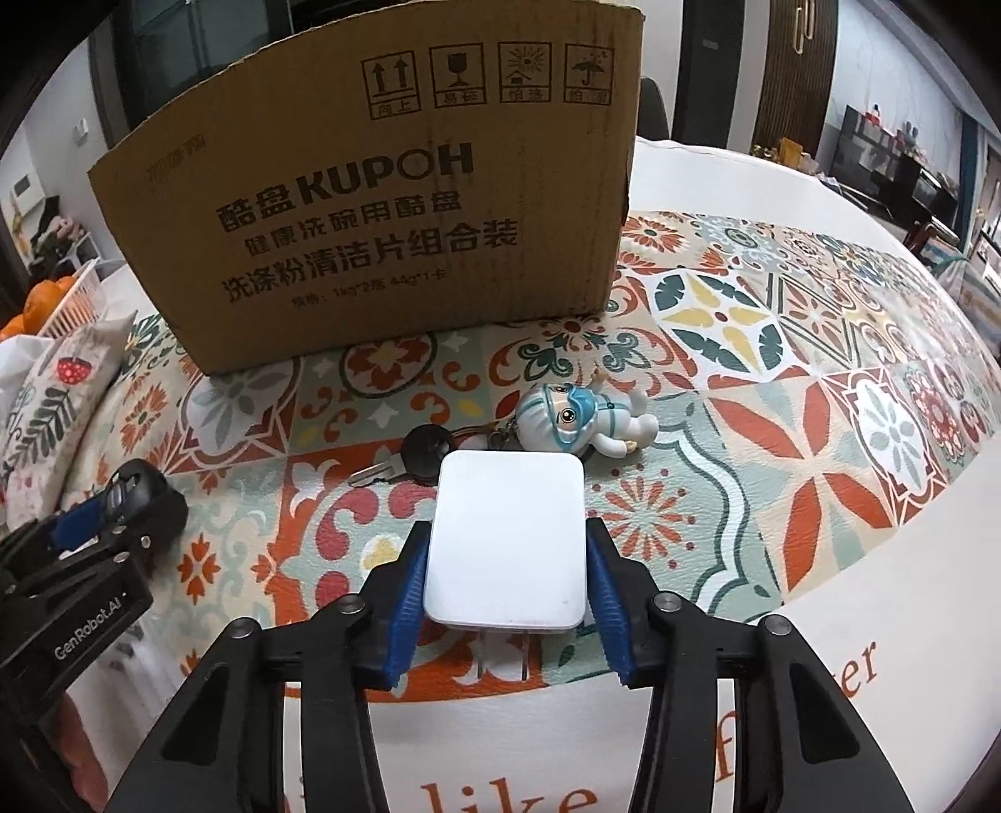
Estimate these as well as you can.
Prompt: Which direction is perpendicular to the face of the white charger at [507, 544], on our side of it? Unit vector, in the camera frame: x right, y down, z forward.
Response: x=-0.04, y=-0.59, z=-0.81

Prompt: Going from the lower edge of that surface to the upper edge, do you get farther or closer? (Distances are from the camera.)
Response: Farther

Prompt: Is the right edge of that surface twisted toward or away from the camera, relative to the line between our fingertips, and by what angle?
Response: 2° toward the camera

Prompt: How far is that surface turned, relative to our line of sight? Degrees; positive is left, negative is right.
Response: 2

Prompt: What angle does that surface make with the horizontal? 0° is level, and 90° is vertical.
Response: 1°

